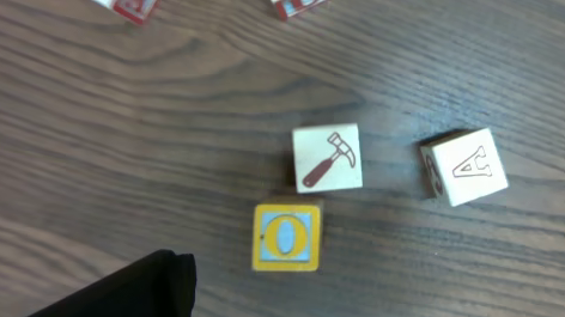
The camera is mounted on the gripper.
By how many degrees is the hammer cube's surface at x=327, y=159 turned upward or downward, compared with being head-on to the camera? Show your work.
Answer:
Normal (right, down, forward): (-0.15, 0.05, -0.99)
Result: 3 degrees downward.
